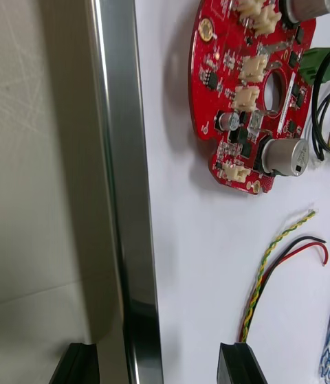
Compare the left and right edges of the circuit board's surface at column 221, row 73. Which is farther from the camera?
right
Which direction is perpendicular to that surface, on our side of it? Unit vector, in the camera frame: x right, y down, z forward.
[0.64, 0.17, -0.75]
